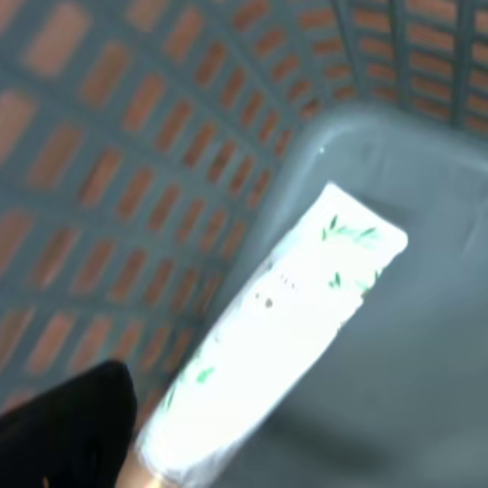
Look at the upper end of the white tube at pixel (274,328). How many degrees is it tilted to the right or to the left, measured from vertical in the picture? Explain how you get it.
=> Ends: upper (371,206); lower (156,477)
Result: 38° to the right.
